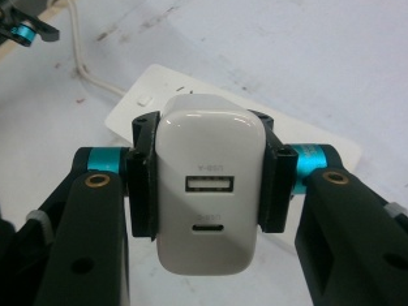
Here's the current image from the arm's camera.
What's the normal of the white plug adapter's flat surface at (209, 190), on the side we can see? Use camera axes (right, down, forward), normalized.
x=0.08, y=0.28, z=-0.96

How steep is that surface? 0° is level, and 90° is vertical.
47°

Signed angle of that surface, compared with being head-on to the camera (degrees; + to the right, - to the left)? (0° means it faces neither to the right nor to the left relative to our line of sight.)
6

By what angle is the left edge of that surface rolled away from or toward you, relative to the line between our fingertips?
Away by 1°

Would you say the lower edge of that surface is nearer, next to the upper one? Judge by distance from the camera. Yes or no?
No

